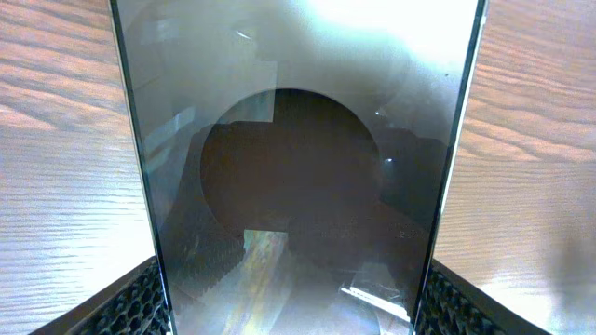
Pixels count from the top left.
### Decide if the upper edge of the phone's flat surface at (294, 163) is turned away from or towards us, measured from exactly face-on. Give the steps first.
Normal (right, down, forward): [-0.02, 0.35, -0.94]
Result: towards

